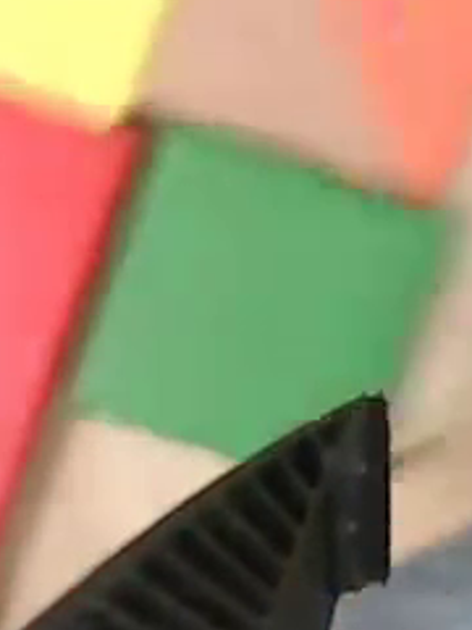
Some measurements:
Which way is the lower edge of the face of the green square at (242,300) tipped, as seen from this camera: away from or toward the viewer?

away from the viewer

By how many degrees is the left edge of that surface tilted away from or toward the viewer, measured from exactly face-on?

6 degrees away from the viewer

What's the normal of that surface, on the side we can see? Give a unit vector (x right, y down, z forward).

[-0.11, 0.25, -0.96]

